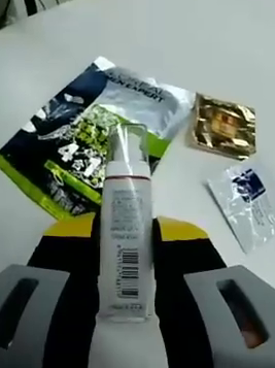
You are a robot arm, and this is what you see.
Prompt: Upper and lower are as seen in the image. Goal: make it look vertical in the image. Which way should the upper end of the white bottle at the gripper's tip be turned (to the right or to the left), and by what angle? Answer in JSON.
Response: {"turn": "left", "degrees": 2}

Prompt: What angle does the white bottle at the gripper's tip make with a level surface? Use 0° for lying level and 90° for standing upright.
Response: 1°

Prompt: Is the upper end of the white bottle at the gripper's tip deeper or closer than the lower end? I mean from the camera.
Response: deeper

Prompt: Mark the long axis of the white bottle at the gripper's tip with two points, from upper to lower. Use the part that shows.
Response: (129,123) and (123,322)

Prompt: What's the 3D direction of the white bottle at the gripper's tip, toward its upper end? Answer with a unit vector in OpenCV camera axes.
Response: [0.00, -0.91, 0.42]

